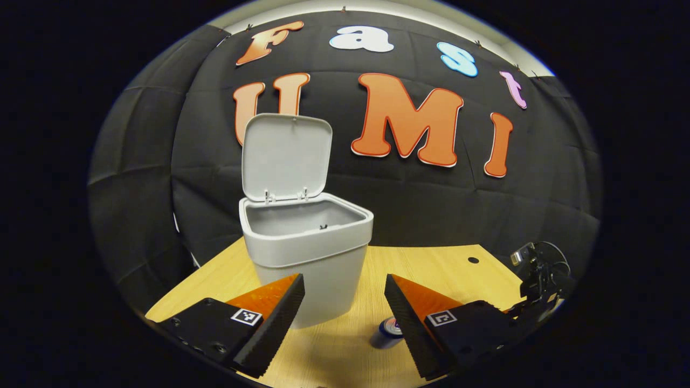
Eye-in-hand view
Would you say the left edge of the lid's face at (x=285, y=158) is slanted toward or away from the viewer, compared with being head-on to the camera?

Toward

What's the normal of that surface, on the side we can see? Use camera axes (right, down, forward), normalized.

(0.61, 0.26, -0.75)

